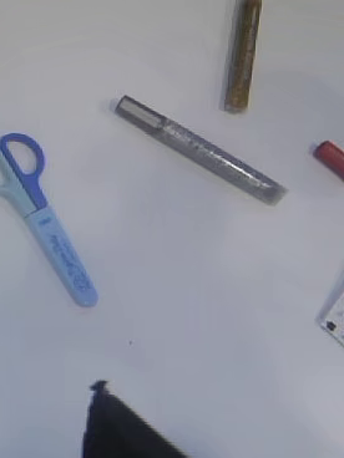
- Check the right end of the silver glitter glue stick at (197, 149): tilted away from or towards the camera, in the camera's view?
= away from the camera
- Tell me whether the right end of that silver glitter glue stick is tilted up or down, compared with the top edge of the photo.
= down
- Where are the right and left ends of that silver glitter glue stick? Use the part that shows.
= (280, 199) and (118, 102)
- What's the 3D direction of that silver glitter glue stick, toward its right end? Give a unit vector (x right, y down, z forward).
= (0.80, 0.52, 0.30)
